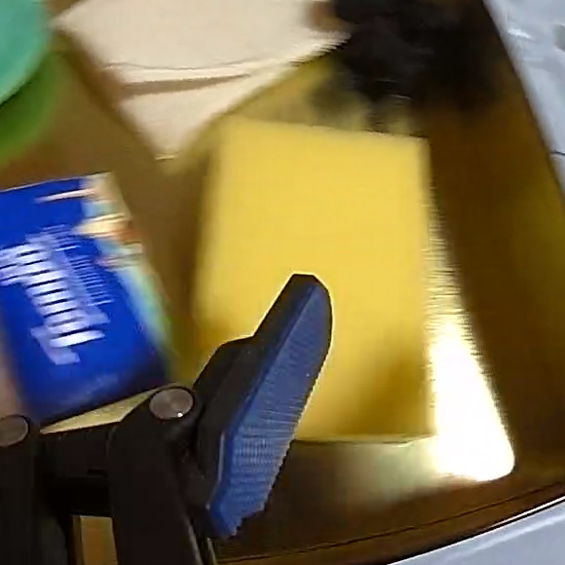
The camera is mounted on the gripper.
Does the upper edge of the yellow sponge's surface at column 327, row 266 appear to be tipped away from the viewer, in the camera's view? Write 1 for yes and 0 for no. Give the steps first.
Normal (right, down, forward): (0.02, -0.33, -0.94)
Result: 1
